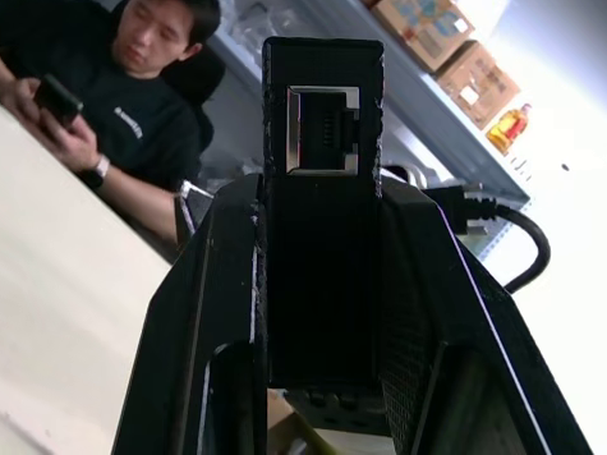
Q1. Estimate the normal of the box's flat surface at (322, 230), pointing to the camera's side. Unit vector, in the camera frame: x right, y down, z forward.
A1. x=0.03, y=0.08, z=-1.00

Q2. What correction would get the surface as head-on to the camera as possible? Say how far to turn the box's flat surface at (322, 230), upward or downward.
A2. Turn it 5 degrees upward.

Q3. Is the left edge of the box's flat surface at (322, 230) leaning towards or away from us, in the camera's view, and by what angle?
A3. 4 degrees towards us.

